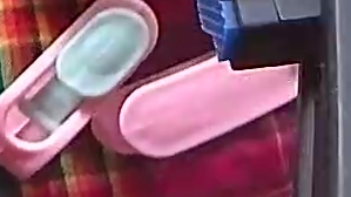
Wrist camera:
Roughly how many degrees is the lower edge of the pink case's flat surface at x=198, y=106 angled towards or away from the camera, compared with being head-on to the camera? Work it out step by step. Normal (right, down, forward): (0.32, 0.01, -0.95)
Result: 1° away from the camera
